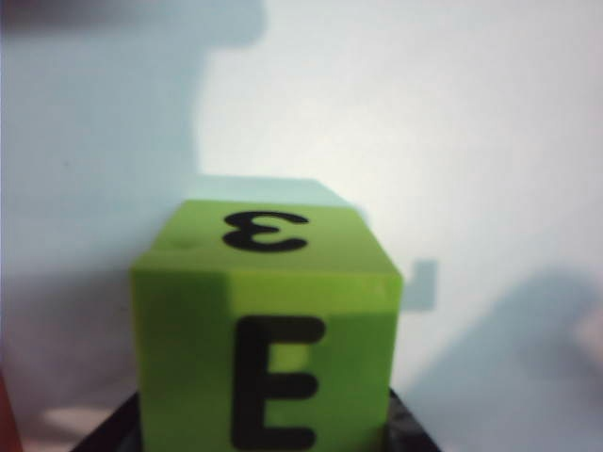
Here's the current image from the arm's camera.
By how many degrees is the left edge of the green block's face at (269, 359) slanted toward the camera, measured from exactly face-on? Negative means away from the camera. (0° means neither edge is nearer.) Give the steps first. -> Normal (right, down, forward): (0.09, 0.26, -0.96)
Result: 2
